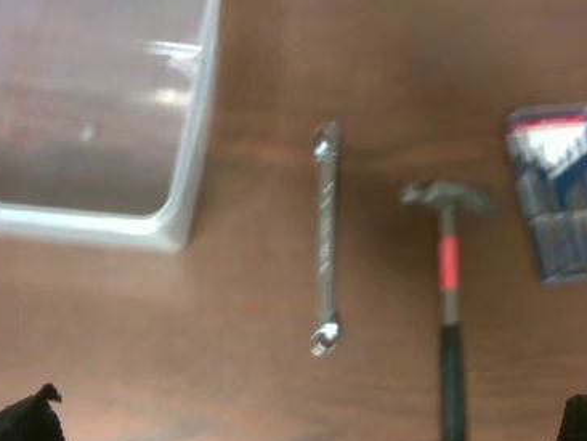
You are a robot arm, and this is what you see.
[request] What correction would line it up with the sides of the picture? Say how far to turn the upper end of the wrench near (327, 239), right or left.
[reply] 0°
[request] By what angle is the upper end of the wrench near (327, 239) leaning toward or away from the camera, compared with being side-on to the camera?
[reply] 16° away from the camera
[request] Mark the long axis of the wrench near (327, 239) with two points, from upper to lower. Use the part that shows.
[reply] (327, 122) and (326, 355)
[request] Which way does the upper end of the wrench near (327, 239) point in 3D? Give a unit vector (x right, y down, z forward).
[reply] [0.02, -0.95, 0.30]
